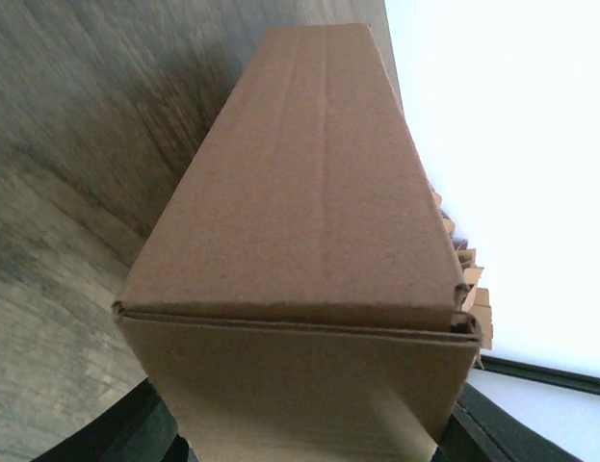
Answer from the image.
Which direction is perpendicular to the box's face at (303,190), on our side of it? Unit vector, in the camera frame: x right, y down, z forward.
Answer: x=-0.05, y=-0.75, z=-0.66
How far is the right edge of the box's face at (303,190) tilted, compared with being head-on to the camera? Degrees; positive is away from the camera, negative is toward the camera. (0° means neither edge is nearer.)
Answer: -4
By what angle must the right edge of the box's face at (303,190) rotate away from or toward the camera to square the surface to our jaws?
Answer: Turn it away from the camera by 2 degrees
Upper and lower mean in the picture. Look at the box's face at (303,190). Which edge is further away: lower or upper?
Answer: The upper edge
